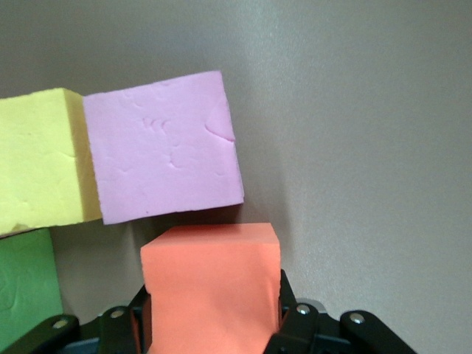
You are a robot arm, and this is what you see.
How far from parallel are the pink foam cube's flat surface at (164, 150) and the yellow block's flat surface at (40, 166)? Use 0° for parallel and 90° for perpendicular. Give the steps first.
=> Normal (right, down, forward): [-0.04, -0.04, -1.00]
Other normal: [0.00, 0.01, -1.00]
Result: 4°
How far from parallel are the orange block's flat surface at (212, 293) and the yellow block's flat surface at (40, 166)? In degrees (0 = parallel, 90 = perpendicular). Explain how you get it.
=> Normal (right, down, forward): [-0.04, 0.04, -1.00]
Other normal: [0.00, 0.01, -1.00]
Result: 3°
